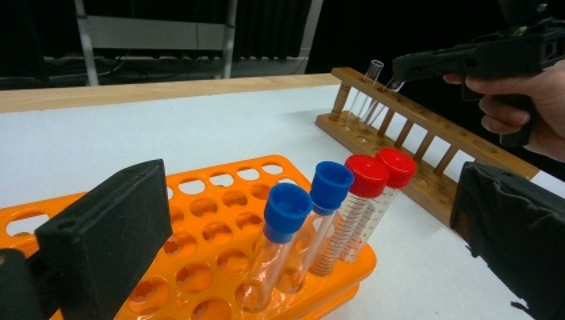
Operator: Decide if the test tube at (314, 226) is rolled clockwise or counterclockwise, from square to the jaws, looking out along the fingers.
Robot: clockwise
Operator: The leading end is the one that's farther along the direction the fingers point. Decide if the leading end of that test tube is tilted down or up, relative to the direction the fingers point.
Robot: down
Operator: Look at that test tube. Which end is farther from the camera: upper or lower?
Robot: the lower end
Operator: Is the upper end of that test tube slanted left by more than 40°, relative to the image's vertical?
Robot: no
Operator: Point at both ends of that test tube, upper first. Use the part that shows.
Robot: (340, 163) and (286, 293)
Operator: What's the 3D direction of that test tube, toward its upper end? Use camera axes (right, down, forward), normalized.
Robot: (0.24, -0.82, -0.52)
